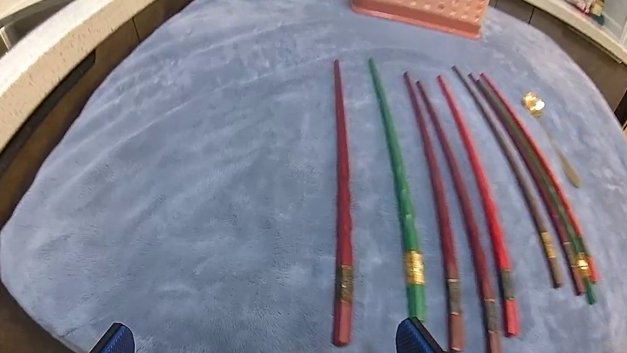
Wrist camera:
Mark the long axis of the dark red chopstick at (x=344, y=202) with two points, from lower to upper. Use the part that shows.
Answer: (x=340, y=345) and (x=336, y=60)
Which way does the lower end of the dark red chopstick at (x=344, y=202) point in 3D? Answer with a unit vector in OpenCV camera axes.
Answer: x=-0.04, y=0.76, z=-0.64
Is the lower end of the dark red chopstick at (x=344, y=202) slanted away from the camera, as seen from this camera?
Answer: no
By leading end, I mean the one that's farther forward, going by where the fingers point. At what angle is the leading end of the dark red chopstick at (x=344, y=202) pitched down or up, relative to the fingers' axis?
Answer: up by 44 degrees
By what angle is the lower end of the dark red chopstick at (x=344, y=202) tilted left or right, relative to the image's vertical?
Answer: right by 1 degree
